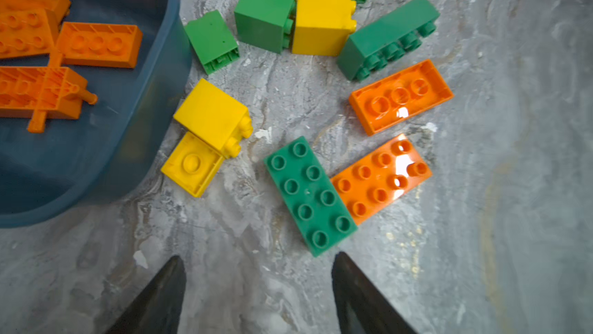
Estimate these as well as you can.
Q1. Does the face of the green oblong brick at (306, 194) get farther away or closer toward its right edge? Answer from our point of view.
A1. Farther away

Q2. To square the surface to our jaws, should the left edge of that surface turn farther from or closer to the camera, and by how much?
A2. Turn it 4° closer to the camera

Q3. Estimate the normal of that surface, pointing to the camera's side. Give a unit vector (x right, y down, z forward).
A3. x=0.10, y=-0.16, z=-0.98

